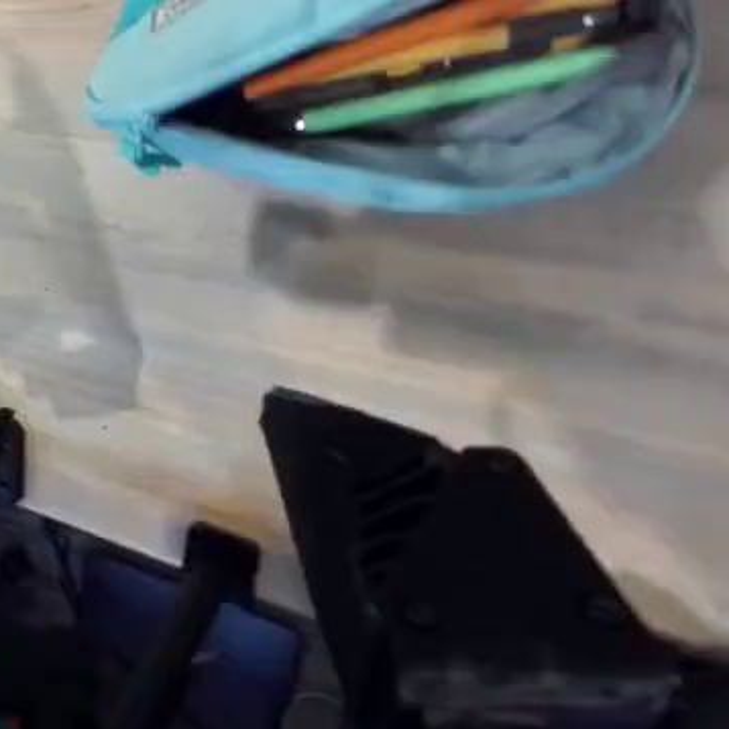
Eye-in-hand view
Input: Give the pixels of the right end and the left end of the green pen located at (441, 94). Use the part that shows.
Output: (618, 57) and (294, 126)
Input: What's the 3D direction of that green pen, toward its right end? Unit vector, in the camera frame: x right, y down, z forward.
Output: x=0.99, y=-0.07, z=-0.13
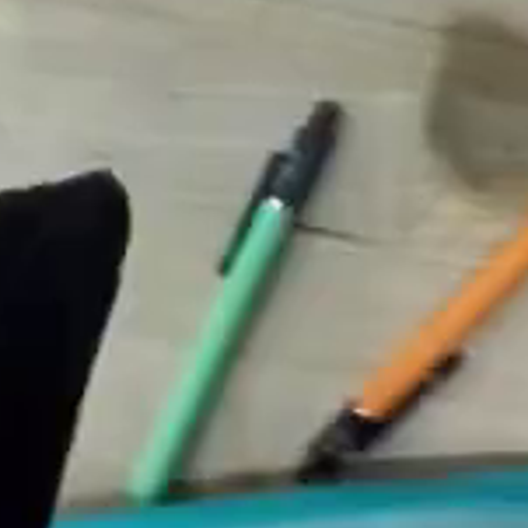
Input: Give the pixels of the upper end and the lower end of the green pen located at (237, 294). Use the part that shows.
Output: (324, 98) and (145, 503)
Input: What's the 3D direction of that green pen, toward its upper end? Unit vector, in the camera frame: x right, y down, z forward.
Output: x=0.37, y=-0.85, z=-0.38
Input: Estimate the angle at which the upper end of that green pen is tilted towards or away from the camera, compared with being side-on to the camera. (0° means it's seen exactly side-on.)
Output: Towards the camera by 25 degrees.
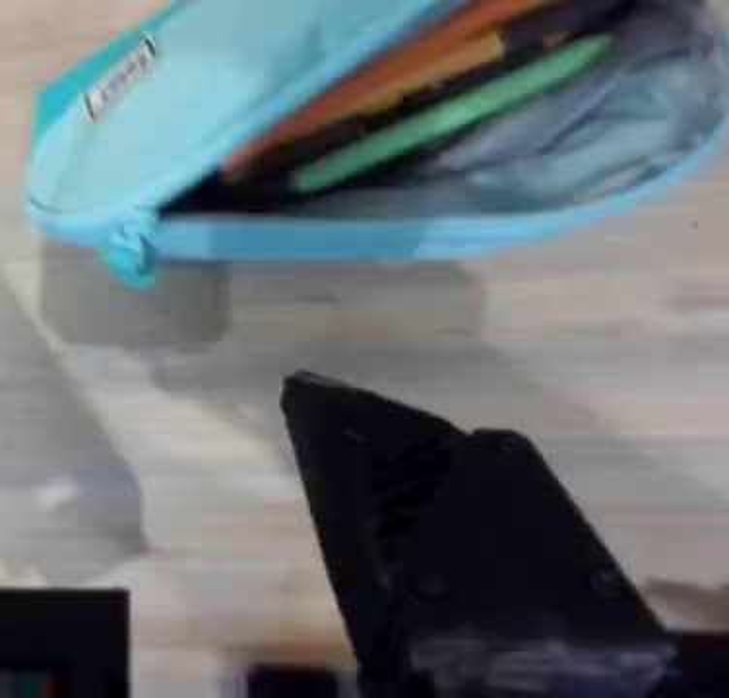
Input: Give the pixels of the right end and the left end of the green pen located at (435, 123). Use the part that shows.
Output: (613, 43) and (290, 189)
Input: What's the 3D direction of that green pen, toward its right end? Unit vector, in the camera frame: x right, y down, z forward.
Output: x=0.92, y=-0.38, z=0.06
